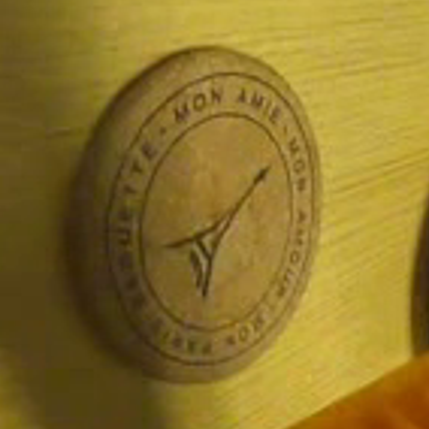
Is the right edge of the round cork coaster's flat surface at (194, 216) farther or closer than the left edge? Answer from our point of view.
Farther

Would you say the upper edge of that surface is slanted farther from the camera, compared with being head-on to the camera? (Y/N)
N

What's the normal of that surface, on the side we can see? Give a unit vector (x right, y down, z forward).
[0.77, 0.18, -0.61]

